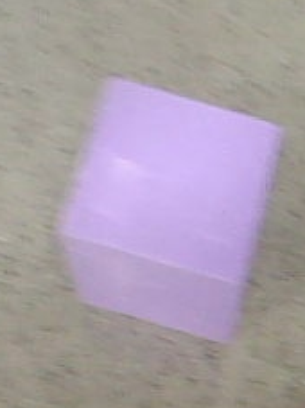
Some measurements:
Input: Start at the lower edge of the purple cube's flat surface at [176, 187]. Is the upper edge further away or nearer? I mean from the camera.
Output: Further away
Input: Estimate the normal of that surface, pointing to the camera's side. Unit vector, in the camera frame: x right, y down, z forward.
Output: [0.00, -0.45, -0.89]
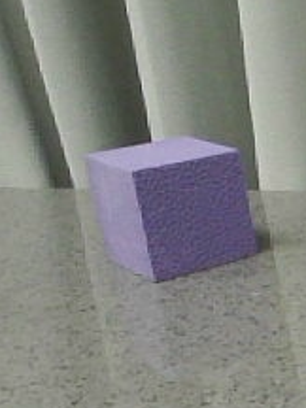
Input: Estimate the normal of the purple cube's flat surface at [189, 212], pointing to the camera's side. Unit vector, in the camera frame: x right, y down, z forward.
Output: [0.42, 0.14, -0.90]
